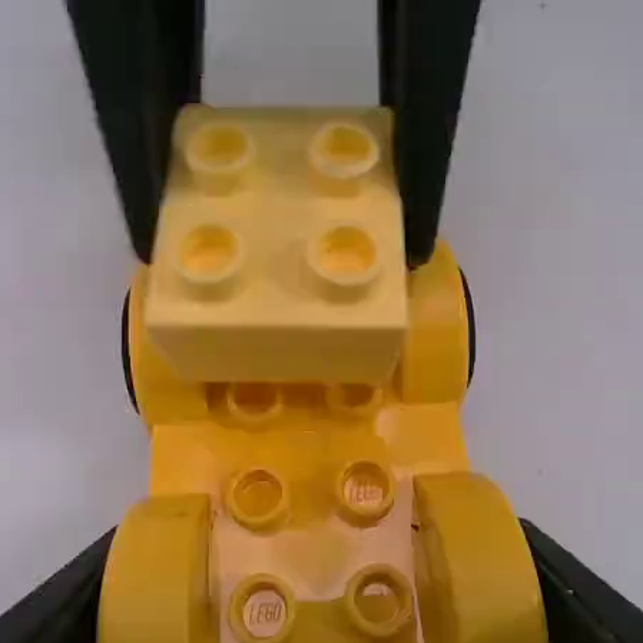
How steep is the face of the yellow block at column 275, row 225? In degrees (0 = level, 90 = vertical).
7°
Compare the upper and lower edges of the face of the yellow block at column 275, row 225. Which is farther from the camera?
upper
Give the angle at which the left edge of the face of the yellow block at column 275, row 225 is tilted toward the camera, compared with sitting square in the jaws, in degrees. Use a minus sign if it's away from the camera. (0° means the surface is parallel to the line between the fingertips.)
2
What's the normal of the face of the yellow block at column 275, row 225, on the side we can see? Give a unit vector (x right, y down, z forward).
(0.02, -0.42, -0.91)
